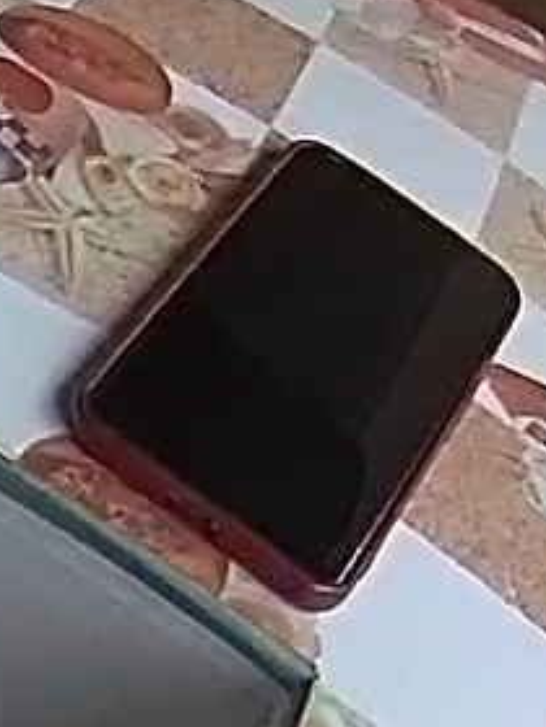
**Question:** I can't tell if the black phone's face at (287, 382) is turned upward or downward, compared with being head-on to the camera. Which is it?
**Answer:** upward

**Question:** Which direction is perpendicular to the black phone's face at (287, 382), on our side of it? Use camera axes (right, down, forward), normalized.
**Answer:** x=0.38, y=-0.64, z=-0.66

